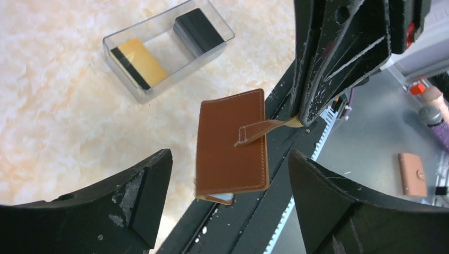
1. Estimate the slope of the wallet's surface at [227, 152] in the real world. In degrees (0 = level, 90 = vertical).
50°
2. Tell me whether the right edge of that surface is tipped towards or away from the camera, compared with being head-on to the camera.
towards the camera
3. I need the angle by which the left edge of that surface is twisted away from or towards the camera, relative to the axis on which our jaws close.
away from the camera by 25°
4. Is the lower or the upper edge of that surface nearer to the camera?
the lower edge
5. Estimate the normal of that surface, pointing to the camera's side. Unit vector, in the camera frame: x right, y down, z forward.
x=-0.43, y=-0.44, z=-0.79
